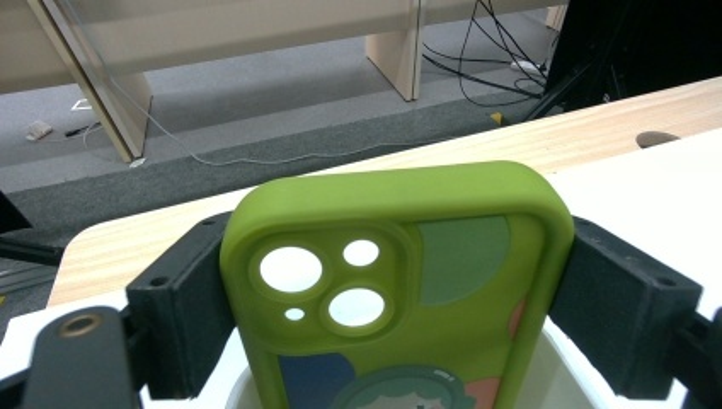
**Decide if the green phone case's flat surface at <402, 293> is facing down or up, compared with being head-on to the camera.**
down

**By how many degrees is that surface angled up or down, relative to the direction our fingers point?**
8° down

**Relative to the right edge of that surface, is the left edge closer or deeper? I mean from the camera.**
closer

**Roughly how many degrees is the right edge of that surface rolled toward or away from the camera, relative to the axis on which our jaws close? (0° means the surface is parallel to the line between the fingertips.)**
4° away from the camera

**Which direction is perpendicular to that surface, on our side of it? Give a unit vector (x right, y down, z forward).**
(0.08, 0.43, -0.90)

